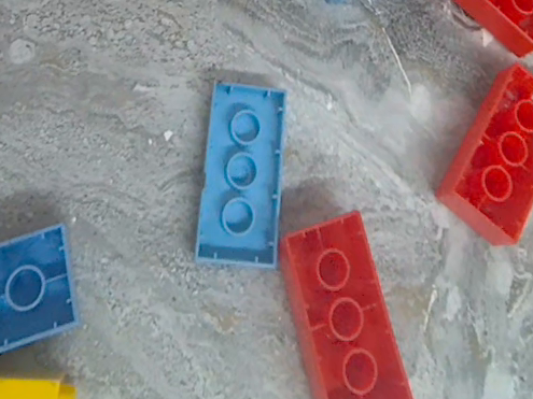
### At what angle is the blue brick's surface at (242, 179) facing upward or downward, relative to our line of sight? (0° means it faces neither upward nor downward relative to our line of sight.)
Upward by 5 deg.

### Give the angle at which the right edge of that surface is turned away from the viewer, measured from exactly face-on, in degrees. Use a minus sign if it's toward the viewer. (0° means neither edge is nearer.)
6

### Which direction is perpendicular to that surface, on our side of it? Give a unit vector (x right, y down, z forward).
[0.13, -0.07, -0.99]

